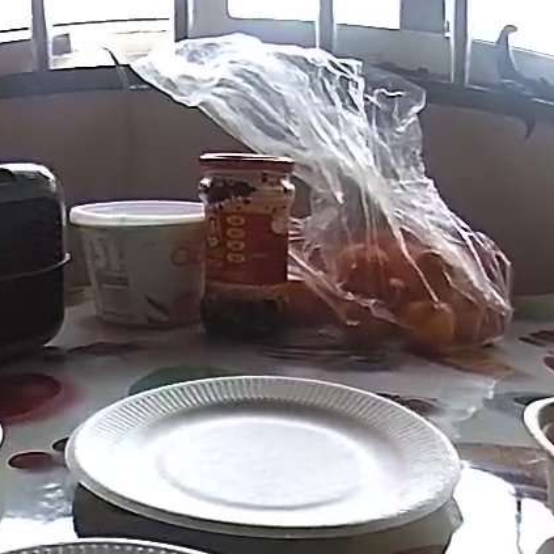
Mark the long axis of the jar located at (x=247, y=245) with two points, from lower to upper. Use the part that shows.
(x=243, y=339) and (x=249, y=152)

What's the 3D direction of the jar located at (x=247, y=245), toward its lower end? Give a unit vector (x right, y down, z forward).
[-0.07, 0.98, 0.19]

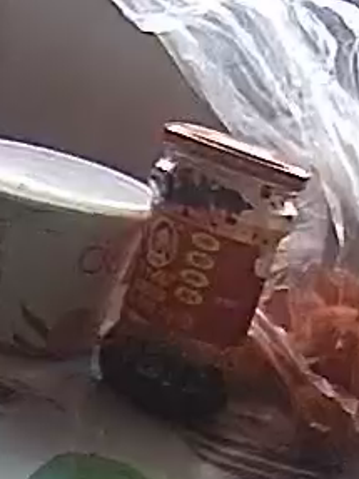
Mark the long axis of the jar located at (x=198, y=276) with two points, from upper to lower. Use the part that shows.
(x=238, y=136) and (x=155, y=418)

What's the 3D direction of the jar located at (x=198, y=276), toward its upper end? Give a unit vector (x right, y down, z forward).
[0.28, -0.93, -0.22]

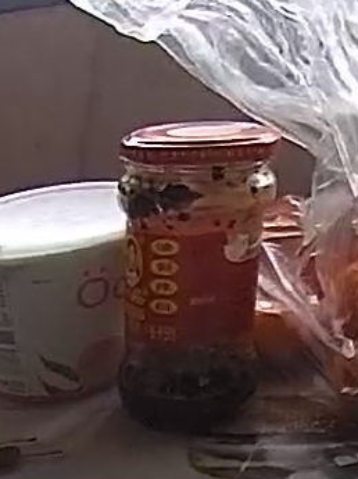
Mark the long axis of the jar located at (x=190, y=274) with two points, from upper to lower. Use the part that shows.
(x=198, y=121) and (x=190, y=430)

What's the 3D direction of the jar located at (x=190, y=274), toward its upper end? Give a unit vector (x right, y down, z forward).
[-0.02, -0.95, -0.30]

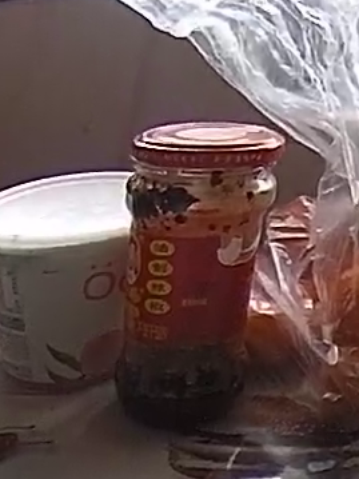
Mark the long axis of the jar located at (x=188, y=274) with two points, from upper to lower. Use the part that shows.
(x=209, y=122) and (x=179, y=429)

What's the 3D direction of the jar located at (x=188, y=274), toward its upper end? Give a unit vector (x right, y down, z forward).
[0.03, -0.95, -0.31]

